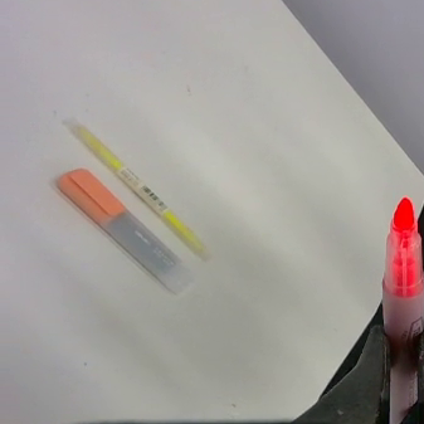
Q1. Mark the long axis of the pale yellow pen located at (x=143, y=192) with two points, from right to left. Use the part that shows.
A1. (x=208, y=256) and (x=69, y=119)

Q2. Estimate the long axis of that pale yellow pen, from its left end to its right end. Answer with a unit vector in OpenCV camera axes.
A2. x=0.67, y=0.72, z=-0.15

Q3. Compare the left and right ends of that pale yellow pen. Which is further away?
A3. the left end

